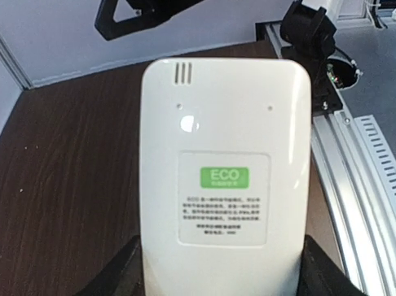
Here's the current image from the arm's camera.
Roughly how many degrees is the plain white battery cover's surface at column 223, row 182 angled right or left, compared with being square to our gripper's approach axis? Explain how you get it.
Normal (right, down, forward): x=-0.11, y=0.09, z=-0.99
Fingers: x=0.07, y=-0.54, z=0.84
Result: 2 degrees left
